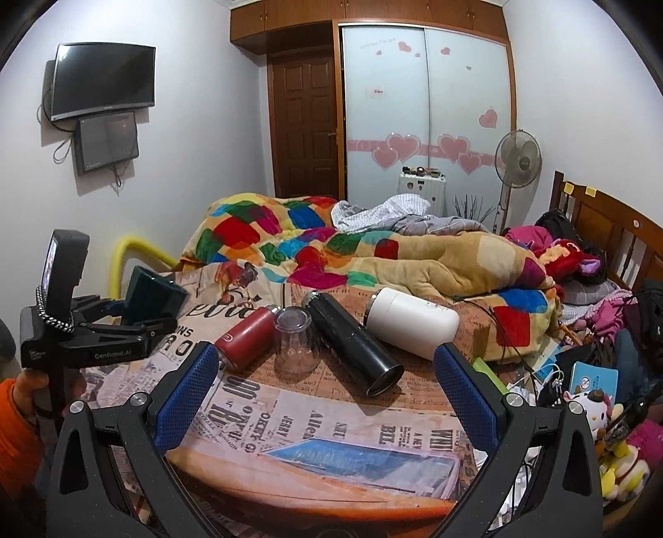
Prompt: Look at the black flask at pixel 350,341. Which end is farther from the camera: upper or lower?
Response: upper

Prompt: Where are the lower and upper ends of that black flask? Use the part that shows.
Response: 393,387 and 308,295

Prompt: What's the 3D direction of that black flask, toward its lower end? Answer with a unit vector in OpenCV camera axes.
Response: (0.52, 0.43, -0.74)

